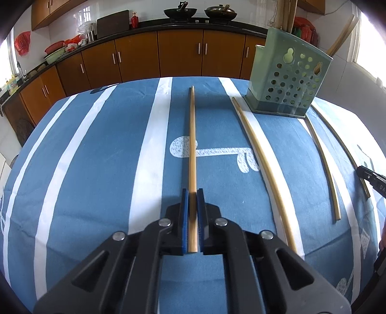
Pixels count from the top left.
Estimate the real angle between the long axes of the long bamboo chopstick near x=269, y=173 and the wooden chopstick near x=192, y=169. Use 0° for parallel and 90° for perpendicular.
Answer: 5 degrees.
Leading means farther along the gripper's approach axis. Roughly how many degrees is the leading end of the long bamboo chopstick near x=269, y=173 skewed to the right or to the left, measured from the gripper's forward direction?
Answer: Left by 6 degrees.
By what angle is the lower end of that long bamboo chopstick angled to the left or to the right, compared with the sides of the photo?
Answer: Right by 22 degrees.
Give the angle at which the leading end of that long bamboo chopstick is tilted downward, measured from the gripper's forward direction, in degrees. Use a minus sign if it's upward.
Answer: -36
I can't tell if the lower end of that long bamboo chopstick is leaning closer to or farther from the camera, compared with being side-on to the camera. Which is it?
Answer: Closer.
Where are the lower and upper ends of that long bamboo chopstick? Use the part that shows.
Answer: x=292, y=253 and x=231, y=98
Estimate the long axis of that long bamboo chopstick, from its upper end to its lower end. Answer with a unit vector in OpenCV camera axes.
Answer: [0.10, 0.78, -0.62]
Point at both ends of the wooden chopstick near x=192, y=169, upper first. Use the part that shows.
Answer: x=192, y=86 and x=192, y=252
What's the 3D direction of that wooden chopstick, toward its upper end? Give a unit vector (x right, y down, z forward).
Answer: [0.00, -0.77, 0.64]
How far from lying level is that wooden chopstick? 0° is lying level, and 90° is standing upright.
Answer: 1 degree.
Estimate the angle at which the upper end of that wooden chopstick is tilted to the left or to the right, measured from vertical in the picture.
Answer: 0 degrees.
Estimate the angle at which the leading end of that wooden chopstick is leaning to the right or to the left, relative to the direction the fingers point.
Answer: 0 degrees.
